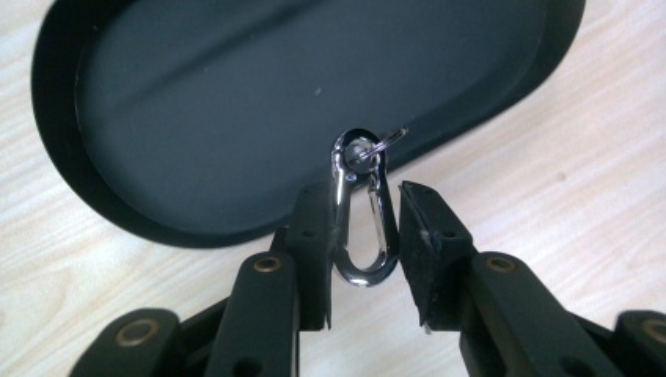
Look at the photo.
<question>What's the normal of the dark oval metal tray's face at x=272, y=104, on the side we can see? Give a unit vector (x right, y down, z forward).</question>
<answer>(0.11, 0.09, -0.99)</answer>
